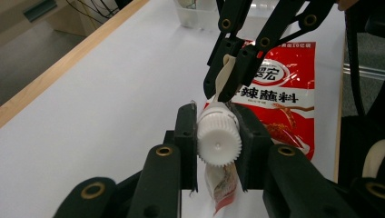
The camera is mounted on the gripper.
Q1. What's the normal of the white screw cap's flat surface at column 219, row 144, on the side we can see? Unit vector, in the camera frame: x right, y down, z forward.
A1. (-0.05, 0.18, -0.98)

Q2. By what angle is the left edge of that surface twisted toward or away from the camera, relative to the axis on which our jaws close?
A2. 3 degrees away from the camera

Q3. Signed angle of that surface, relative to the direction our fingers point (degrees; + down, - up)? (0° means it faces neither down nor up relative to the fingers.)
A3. -7

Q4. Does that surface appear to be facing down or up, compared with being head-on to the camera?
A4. Down

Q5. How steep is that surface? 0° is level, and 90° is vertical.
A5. 47 degrees

